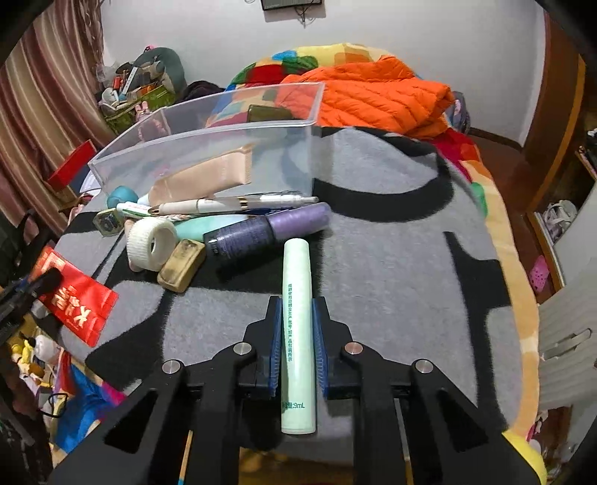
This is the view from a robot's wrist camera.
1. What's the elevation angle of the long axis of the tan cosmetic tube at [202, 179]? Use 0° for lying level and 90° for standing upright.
14°
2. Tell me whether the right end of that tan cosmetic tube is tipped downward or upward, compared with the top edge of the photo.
up
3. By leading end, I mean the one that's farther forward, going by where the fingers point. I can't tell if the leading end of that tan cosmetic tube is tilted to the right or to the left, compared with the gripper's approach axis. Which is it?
left
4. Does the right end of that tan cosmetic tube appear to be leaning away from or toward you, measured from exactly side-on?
toward
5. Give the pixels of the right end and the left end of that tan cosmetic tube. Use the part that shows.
[257, 162] and [148, 199]
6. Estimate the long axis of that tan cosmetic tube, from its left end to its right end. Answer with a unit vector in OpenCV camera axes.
(0.93, -0.07, -0.36)
